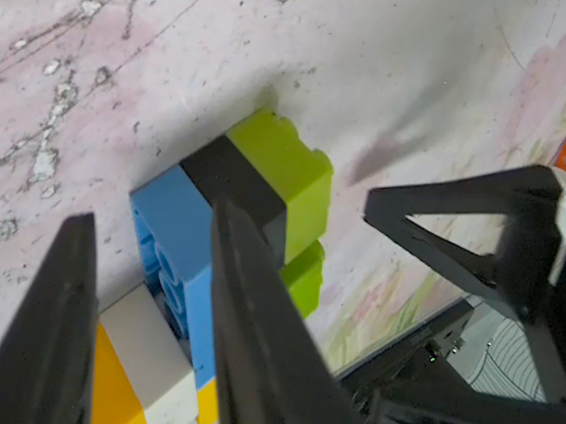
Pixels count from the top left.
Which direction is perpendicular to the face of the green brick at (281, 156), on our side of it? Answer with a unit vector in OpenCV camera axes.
(0.18, -0.51, -0.84)
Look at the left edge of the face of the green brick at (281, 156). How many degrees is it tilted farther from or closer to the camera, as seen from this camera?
12 degrees closer to the camera
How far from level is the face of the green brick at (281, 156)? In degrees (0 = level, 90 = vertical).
84 degrees
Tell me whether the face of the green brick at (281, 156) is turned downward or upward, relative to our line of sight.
upward
